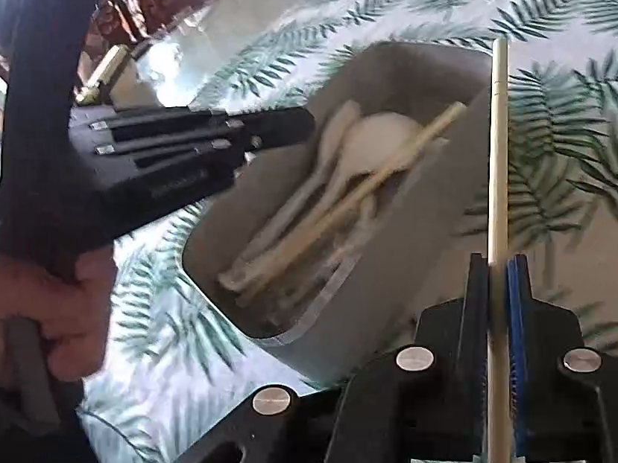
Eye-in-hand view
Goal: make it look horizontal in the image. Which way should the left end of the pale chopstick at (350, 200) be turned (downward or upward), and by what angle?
turn it up by 40 degrees

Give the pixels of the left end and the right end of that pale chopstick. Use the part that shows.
(238, 296) and (466, 107)

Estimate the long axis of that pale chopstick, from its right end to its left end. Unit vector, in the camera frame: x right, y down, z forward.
x=-0.76, y=0.63, z=0.19

